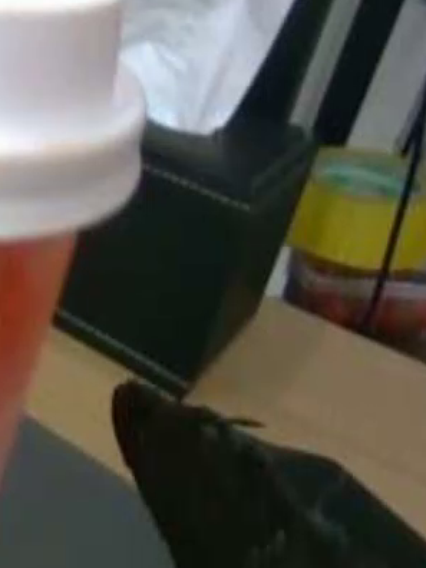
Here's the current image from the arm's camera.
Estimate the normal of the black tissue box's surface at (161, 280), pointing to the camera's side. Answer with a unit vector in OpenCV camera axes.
(-0.23, 0.27, -0.94)
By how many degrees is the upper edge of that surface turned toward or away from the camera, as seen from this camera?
Toward by 16 degrees.
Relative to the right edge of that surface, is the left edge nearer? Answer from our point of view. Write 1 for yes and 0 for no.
0
